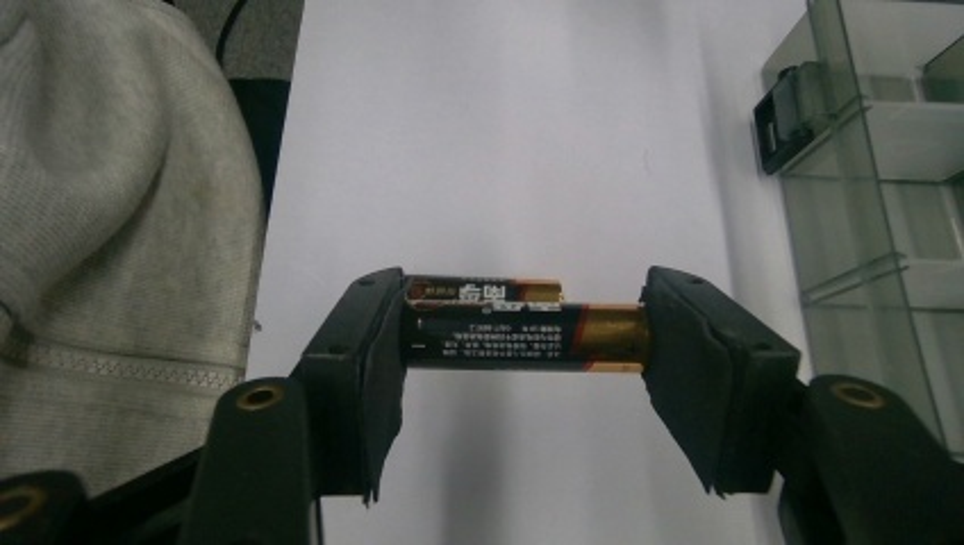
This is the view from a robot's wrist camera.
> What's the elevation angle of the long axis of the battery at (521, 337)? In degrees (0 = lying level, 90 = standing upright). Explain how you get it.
Ends: right (647, 339); left (401, 335)
Axis, left to right (right, down, forward): x=1.00, y=0.02, z=-0.03
Up: x=0.04, y=-0.31, z=-0.95
Result: 4°.
